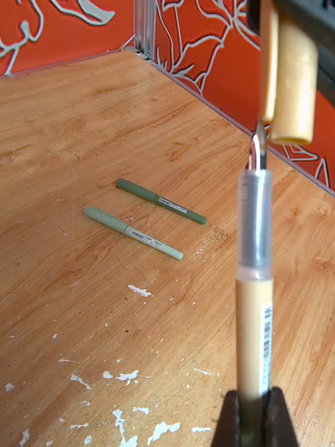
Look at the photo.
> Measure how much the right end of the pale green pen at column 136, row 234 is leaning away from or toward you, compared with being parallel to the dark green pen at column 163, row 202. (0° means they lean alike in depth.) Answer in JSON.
{"direction": "none", "degrees": 0}
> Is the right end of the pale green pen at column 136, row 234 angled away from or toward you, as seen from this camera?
toward
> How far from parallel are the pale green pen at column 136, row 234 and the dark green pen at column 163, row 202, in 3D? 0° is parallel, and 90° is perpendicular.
2 deg
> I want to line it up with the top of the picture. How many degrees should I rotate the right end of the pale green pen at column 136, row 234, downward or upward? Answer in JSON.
{"turn": "up", "degrees": 27}
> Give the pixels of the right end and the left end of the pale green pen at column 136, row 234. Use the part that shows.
column 182, row 257 and column 85, row 208
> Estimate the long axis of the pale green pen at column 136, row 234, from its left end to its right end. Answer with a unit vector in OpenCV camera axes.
x=0.88, y=0.43, z=-0.21
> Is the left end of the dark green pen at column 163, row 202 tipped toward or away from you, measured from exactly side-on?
away
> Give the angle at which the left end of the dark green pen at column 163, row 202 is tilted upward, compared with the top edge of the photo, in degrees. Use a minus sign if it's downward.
25
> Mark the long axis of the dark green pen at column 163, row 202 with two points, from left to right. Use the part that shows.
column 116, row 180 and column 205, row 222
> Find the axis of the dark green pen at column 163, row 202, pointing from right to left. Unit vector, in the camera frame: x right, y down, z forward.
x=-0.90, y=-0.39, z=0.21
